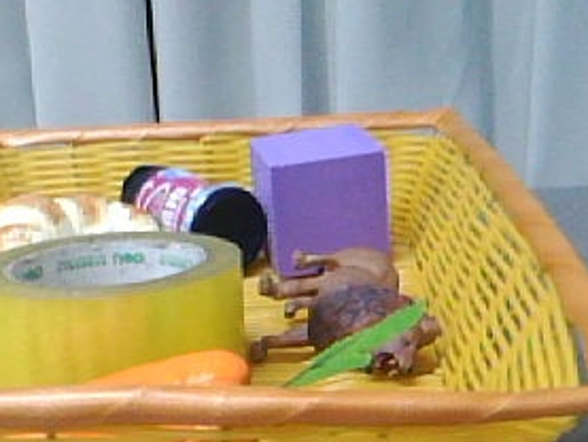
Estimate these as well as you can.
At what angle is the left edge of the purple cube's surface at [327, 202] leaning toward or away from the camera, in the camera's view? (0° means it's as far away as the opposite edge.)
15° toward the camera
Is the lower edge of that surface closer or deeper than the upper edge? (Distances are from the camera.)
Deeper
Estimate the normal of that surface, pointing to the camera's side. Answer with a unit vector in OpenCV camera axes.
[0.22, 0.28, -0.94]
